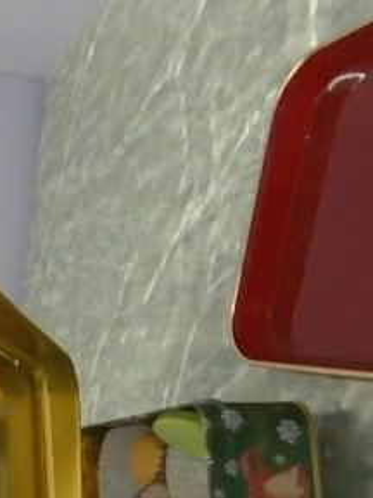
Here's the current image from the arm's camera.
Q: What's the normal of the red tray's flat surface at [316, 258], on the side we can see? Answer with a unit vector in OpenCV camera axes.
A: x=-0.85, y=-0.19, z=-0.50
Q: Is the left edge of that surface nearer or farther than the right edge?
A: Farther
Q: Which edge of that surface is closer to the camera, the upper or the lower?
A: Lower
